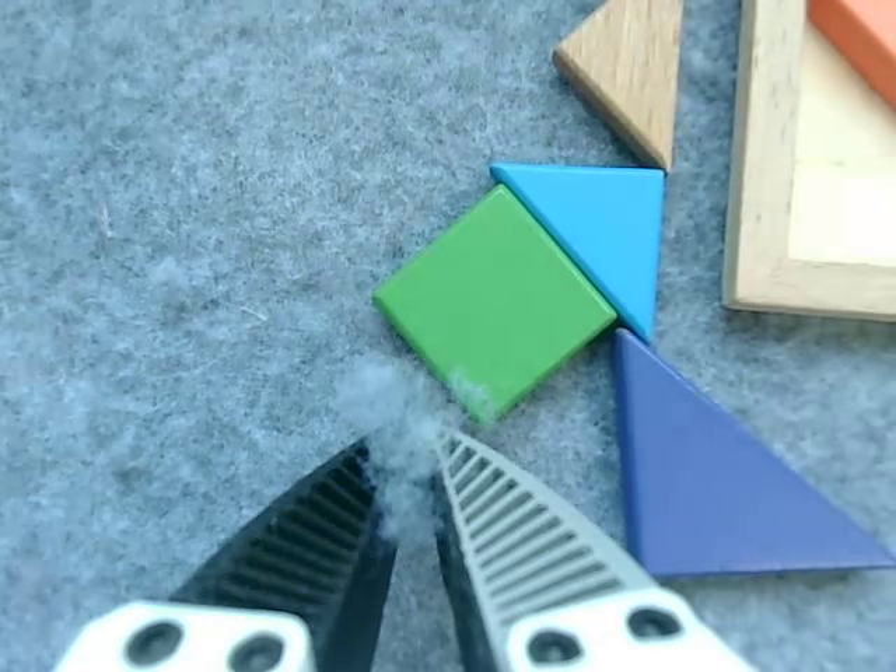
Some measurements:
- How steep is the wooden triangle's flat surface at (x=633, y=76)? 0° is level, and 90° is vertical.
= 4 deg
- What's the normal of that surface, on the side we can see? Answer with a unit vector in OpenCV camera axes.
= [-0.12, -0.01, -0.99]
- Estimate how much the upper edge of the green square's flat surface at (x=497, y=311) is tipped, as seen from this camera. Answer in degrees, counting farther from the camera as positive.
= 7
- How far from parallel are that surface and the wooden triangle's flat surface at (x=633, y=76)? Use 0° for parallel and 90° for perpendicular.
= 6 deg
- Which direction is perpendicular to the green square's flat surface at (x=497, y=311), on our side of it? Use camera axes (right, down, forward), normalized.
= [-0.08, -0.09, -0.99]
